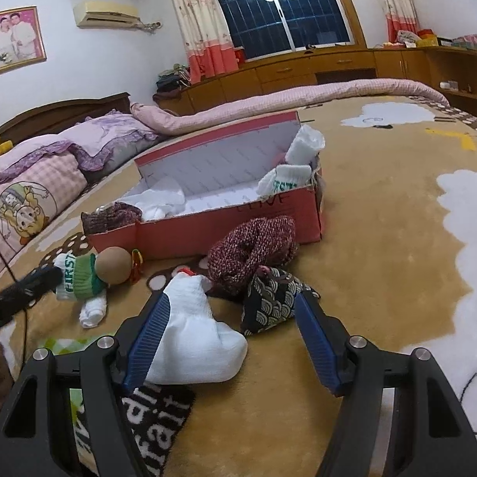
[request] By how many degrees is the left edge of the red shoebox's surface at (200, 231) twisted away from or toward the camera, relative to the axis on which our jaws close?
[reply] Away by 11°.
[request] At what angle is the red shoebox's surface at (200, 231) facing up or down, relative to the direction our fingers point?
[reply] Down by 26°.
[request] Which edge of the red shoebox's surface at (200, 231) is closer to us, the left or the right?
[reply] Right.
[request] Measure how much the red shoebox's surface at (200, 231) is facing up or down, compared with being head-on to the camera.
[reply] Down by 41°.
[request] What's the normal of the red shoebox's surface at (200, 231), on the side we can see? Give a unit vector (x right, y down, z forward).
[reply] x=-0.18, y=0.65, z=-0.74
